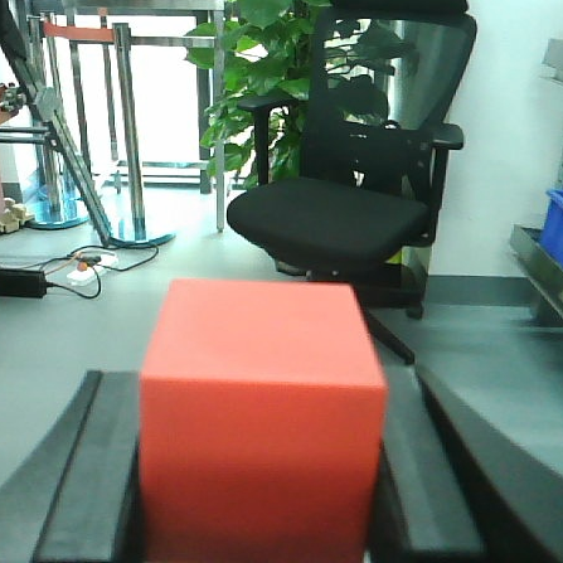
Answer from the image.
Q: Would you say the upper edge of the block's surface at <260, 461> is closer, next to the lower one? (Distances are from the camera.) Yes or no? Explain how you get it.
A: Normal (right, down, forward): [0.05, 0.42, -0.91]
Result: Yes.
